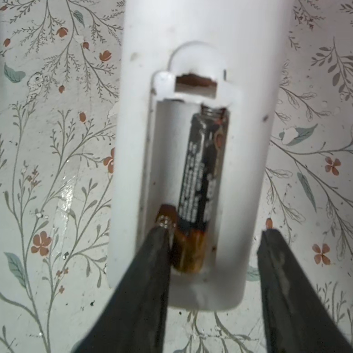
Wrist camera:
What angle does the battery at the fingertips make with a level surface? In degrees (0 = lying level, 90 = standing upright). 28 degrees
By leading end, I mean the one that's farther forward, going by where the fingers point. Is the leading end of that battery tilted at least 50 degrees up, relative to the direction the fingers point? yes
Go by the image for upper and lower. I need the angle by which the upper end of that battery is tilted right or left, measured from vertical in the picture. right by 9 degrees
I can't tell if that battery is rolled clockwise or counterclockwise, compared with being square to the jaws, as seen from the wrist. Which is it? clockwise
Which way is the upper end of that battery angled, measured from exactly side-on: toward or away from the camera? toward
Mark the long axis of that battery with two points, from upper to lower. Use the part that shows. (210,106) and (185,273)
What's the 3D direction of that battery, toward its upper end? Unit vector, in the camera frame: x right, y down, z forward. (0.13, -0.92, -0.37)
